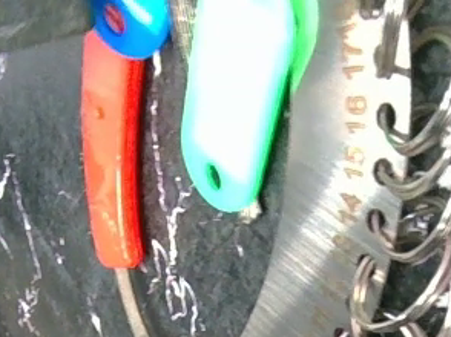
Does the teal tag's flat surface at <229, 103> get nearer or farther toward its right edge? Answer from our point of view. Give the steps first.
Normal (right, down, forward): (-0.75, 0.26, -0.61)
Result: Nearer
